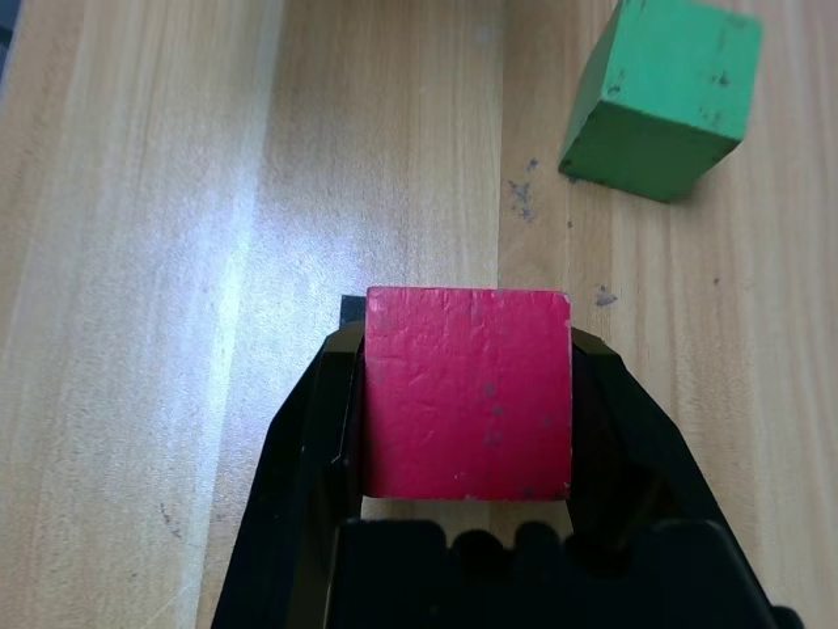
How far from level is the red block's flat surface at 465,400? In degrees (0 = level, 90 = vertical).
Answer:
5°
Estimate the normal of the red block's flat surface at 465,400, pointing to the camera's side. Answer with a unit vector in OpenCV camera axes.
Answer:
x=0.01, y=-0.14, z=-0.99
